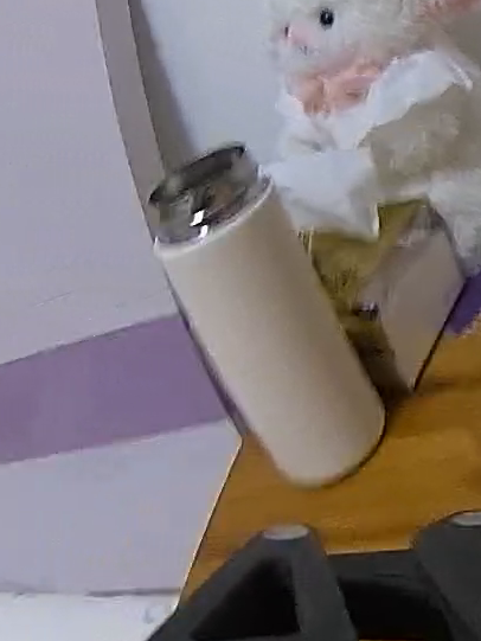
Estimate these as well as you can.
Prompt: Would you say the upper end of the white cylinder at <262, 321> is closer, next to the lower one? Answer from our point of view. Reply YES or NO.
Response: YES

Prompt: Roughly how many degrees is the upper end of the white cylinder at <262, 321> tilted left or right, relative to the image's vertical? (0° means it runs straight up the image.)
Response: 27 degrees left

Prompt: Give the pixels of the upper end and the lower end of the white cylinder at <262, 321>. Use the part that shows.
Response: <189, 164> and <348, 472>

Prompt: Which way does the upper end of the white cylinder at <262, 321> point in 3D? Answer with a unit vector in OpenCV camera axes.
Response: (-0.46, -0.79, -0.40)

